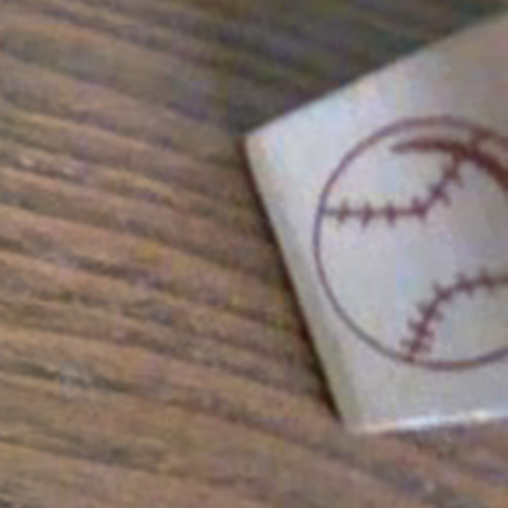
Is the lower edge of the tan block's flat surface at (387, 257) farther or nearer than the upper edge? Farther.
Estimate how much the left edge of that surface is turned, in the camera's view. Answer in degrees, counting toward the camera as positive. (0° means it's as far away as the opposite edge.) -45
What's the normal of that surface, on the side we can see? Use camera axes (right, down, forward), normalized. [-0.72, 0.27, -0.63]
